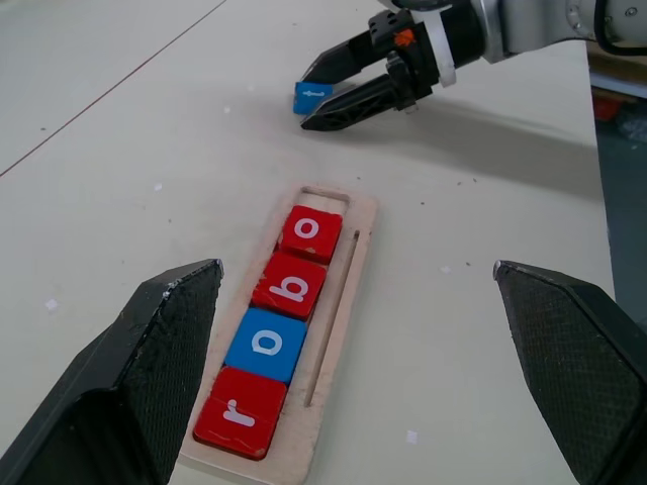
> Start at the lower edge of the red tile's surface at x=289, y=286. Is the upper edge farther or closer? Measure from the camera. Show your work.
Normal (right, down, forward): [0.08, -0.60, -0.80]
Result: farther
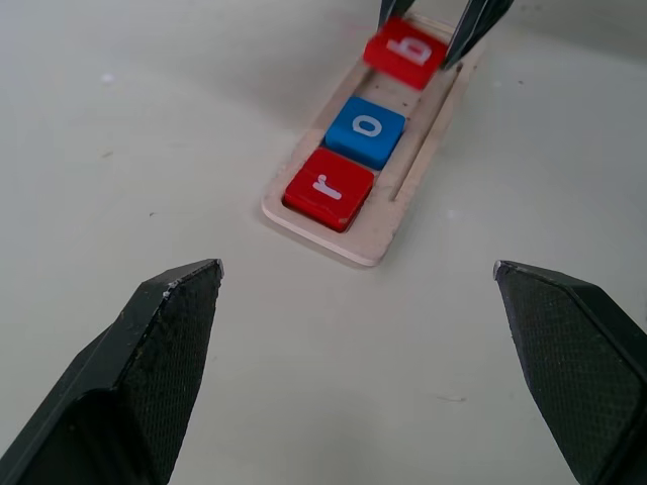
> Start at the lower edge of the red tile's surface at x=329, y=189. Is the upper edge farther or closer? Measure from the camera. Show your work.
Normal (right, down, forward): [0.12, -0.41, -0.91]
Result: farther
